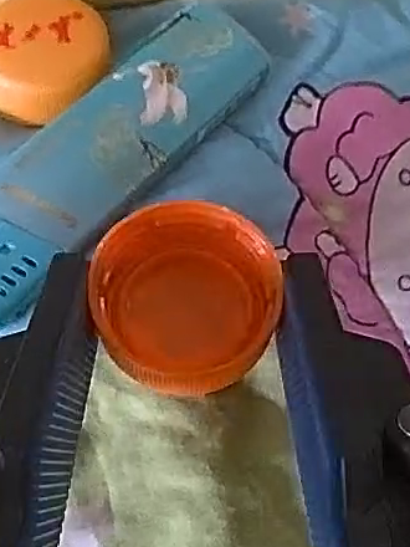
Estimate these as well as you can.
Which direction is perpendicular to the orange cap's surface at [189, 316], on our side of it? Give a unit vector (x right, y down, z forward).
[0.03, -0.27, -0.96]

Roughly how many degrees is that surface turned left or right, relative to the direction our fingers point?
0°

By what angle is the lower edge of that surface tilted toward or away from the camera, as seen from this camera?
toward the camera by 12°

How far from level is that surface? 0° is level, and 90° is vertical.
10°

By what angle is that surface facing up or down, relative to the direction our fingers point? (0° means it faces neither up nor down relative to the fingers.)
up by 46°

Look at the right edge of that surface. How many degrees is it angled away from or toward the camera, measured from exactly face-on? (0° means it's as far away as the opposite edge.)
away from the camera by 1°

